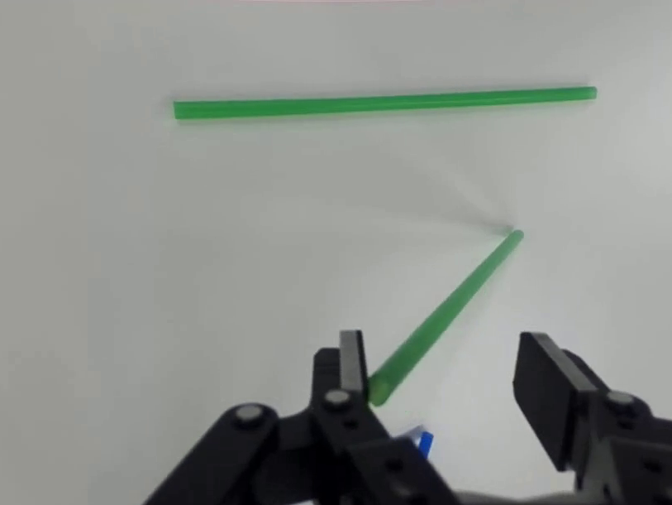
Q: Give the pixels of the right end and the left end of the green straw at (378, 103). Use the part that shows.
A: (596, 94) and (173, 112)
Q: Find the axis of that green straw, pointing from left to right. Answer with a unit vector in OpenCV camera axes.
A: x=0.95, y=-0.11, z=0.30
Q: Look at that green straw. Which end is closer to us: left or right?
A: left
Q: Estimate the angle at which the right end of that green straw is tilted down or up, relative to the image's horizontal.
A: up by 2°
